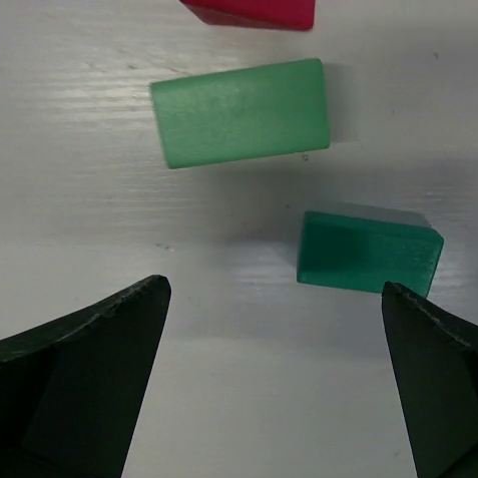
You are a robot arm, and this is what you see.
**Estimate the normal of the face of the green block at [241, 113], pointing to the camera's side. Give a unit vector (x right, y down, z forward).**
x=-0.13, y=0.35, z=-0.93

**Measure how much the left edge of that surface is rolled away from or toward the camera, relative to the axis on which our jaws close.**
0°

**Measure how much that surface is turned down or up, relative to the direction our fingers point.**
up by 29°

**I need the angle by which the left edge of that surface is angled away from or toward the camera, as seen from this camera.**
away from the camera by 7°

